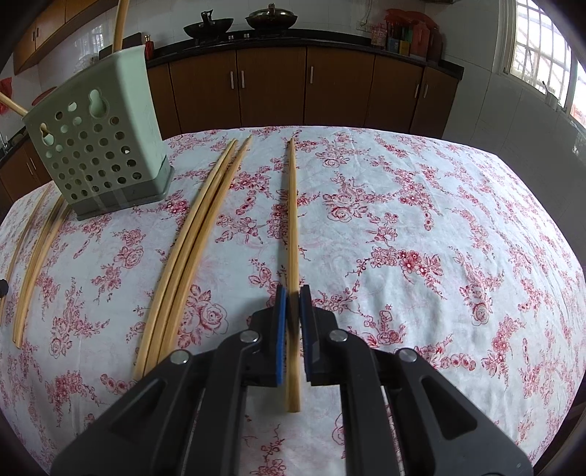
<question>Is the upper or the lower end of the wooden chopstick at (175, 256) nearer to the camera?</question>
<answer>Lower.</answer>
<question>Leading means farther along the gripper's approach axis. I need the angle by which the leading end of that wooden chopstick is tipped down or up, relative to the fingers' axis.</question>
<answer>Up by 36°.</answer>
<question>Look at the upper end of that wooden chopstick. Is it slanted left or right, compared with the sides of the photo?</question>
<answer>Right.</answer>
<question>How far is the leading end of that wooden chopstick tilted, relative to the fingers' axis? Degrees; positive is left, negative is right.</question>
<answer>-4</answer>
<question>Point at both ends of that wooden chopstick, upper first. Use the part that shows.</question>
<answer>(235, 139) and (138, 381)</answer>
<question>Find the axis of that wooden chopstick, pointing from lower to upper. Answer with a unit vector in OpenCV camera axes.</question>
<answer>[0.06, -0.77, 0.64]</answer>
